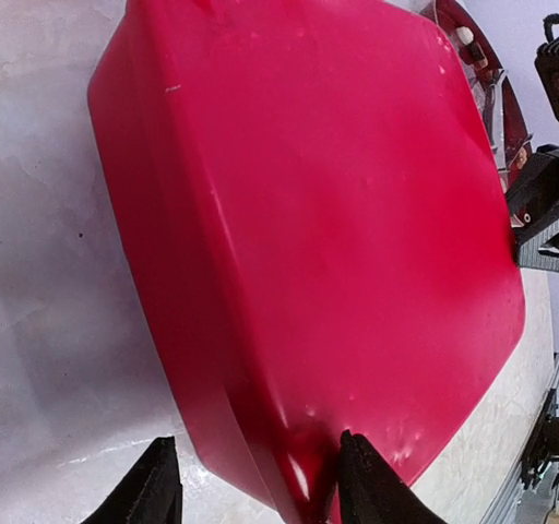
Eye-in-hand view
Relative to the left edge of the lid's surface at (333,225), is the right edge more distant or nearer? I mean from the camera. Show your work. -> Normal (right, down, forward): (0.61, -0.12, -0.79)
Result: more distant
